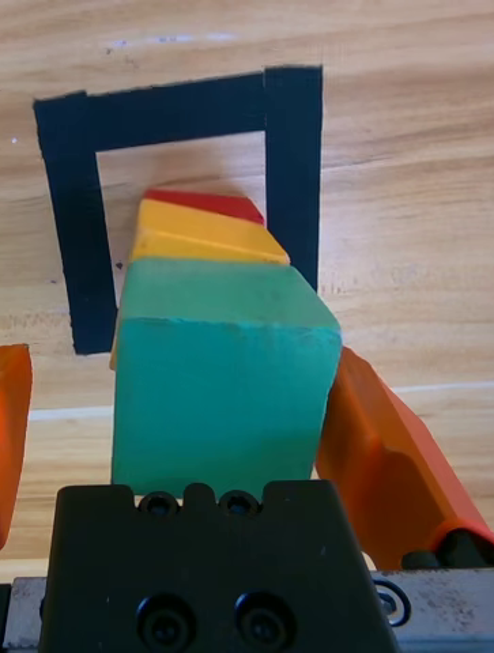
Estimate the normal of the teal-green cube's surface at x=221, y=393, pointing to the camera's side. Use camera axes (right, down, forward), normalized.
x=0.17, y=0.36, z=-0.92

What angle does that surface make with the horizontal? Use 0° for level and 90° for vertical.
3°.

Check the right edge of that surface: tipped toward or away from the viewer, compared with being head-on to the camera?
Away.

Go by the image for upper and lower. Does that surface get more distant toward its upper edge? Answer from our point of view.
No.

